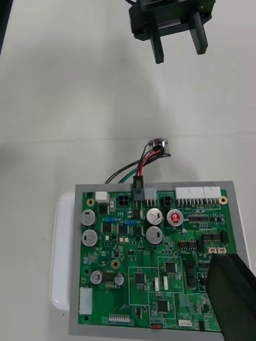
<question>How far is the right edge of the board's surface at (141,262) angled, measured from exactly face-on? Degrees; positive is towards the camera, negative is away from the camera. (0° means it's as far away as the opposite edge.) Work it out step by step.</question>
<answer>Normal (right, down, forward): [-0.05, -0.25, -0.97]
Result: 0</answer>
